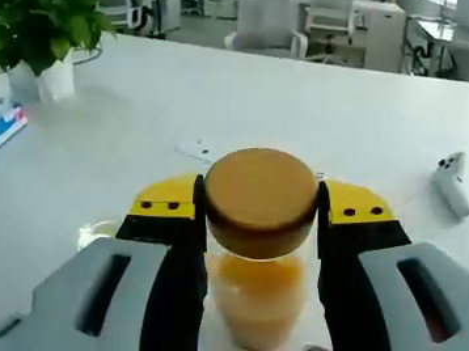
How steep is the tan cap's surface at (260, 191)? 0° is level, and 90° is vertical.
9°
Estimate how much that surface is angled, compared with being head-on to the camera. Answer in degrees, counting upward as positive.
36
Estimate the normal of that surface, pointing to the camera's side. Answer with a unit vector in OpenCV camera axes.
[-0.03, -0.64, -0.77]
